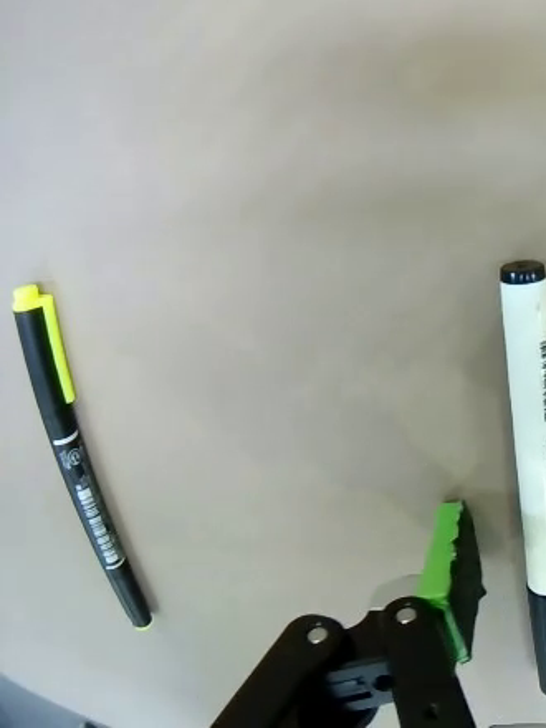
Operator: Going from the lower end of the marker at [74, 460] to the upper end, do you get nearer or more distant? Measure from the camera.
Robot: nearer
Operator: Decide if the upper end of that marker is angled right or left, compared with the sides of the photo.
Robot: left
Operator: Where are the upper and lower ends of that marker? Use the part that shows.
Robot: [28, 285] and [144, 627]
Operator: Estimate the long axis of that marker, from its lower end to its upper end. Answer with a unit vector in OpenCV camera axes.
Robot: x=-0.12, y=-0.91, z=-0.41
